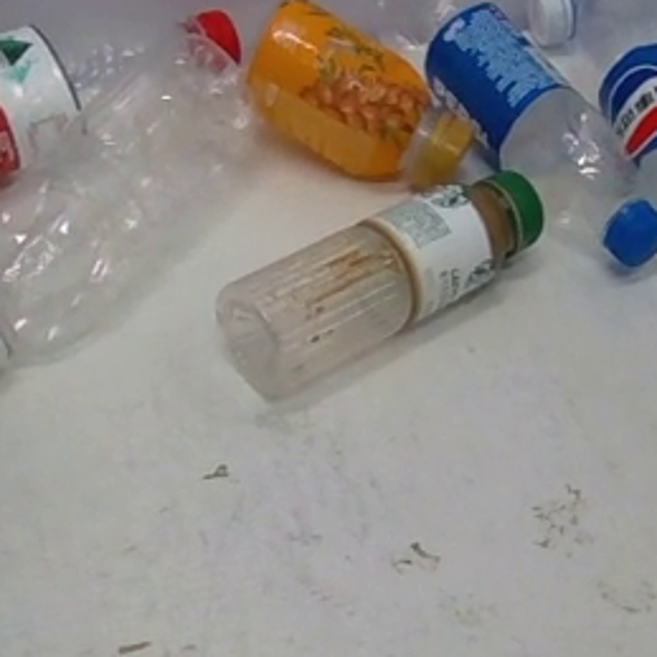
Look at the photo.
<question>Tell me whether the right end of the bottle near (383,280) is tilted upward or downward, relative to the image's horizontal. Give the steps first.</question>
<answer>Ends: right (540,199); left (230,358)
Result: upward</answer>
